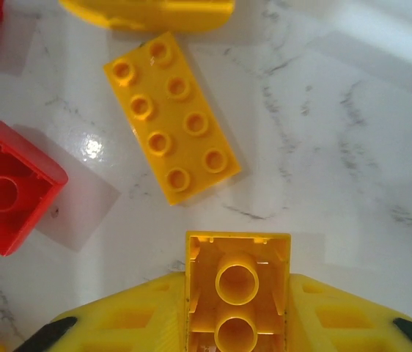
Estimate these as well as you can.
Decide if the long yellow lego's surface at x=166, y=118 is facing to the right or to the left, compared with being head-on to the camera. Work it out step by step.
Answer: Normal (right, down, forward): (-0.13, -0.02, -0.99)
Result: To the left.
